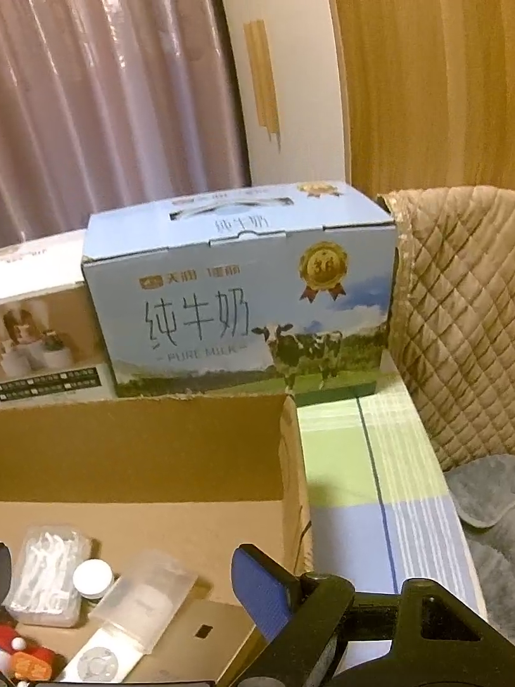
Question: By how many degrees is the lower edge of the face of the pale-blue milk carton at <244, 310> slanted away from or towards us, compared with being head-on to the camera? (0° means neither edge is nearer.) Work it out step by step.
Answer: Normal (right, down, forward): [0.22, 0.57, -0.79]
Result: away from us by 32 degrees

